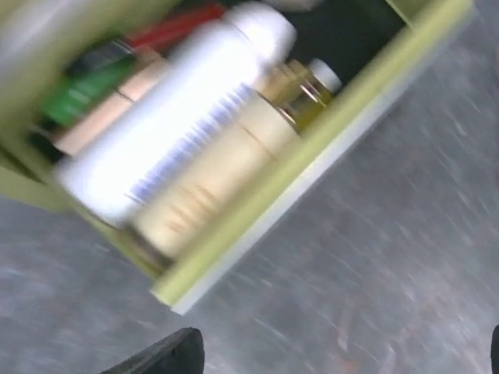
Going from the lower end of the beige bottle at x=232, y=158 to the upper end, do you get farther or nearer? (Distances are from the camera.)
farther
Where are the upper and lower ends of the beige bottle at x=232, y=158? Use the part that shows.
x=325, y=63 and x=139, y=252
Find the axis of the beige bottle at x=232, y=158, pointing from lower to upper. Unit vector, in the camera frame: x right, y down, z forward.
[0.69, -0.71, 0.14]
